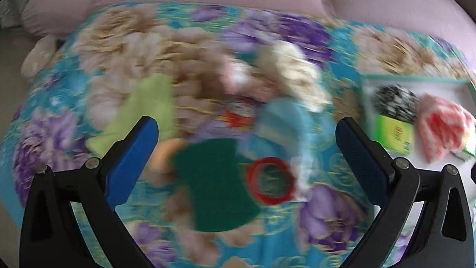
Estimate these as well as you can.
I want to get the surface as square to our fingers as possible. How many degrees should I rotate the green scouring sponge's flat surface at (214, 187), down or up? turn it 45° down
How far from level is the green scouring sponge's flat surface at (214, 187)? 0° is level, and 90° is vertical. 14°
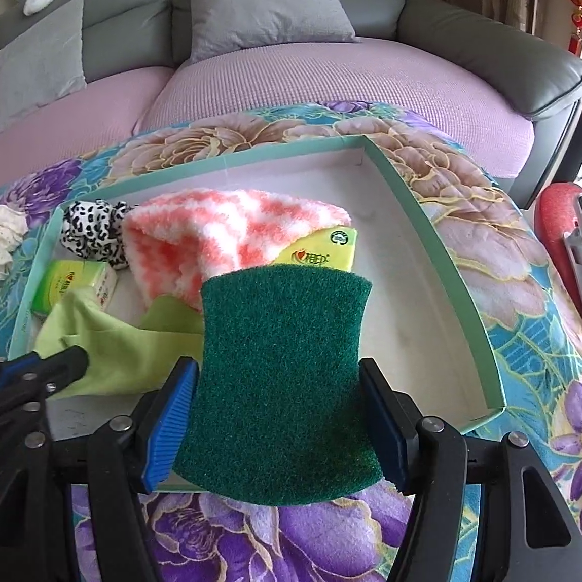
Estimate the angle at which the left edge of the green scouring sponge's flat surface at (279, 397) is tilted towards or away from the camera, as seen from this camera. 4° away from the camera
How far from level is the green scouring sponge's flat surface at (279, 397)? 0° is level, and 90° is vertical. 4°
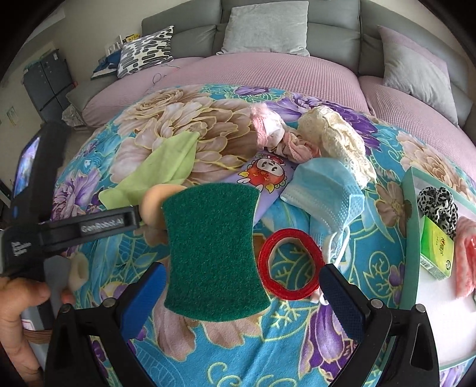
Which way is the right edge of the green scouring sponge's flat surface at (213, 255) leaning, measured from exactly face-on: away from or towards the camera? towards the camera
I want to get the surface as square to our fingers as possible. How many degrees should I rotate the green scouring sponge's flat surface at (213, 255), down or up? turn it 31° down
